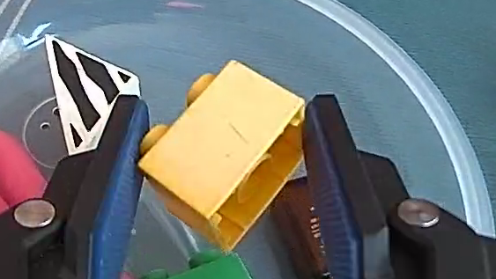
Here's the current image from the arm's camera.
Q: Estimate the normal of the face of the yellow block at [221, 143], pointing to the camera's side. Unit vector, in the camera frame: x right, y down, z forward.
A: (-0.01, -0.38, -0.93)
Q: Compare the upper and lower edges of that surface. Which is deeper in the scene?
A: The upper edge.
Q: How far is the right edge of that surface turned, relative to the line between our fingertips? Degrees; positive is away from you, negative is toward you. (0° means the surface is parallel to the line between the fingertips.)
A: -3
